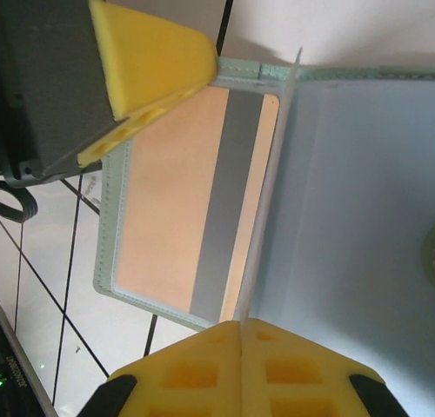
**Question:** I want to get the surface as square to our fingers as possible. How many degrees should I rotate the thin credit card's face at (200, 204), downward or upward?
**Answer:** Turn it 22° down.

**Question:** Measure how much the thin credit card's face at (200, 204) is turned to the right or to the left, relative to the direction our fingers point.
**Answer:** 24° left.

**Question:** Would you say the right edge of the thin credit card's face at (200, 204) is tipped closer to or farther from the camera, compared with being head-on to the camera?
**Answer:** Closer.

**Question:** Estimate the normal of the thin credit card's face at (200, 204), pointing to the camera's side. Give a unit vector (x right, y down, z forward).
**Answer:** (-0.43, 0.07, -0.90)

